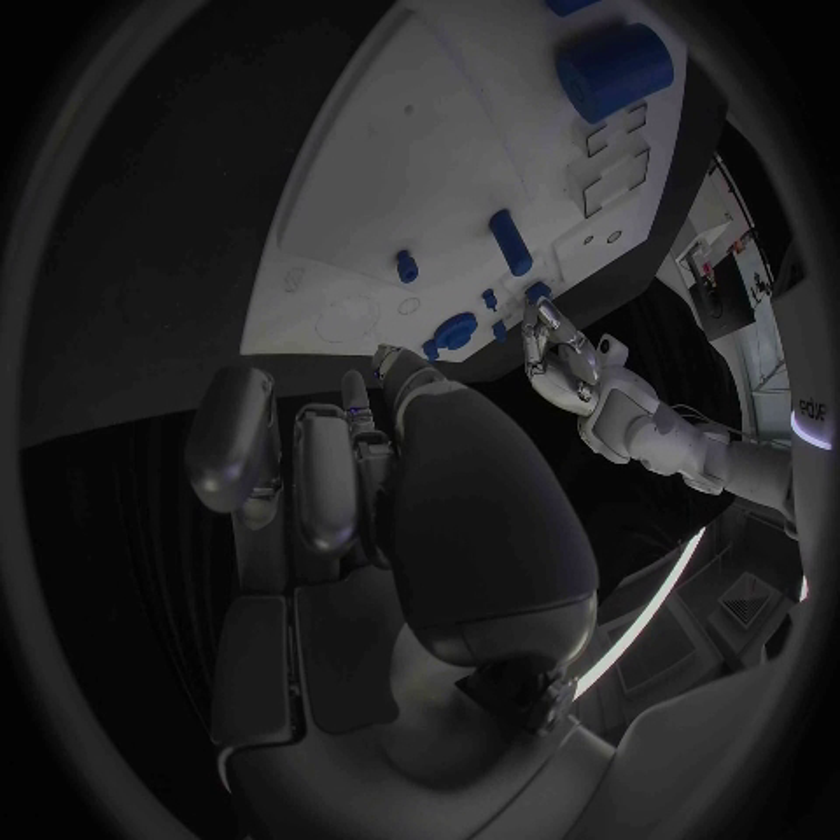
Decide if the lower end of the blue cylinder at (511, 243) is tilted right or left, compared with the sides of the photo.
right
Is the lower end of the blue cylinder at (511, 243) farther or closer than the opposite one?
closer
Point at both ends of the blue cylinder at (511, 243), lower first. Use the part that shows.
(525, 272) and (496, 215)
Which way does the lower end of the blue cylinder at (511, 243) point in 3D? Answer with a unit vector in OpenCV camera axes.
x=0.35, y=0.93, z=-0.10
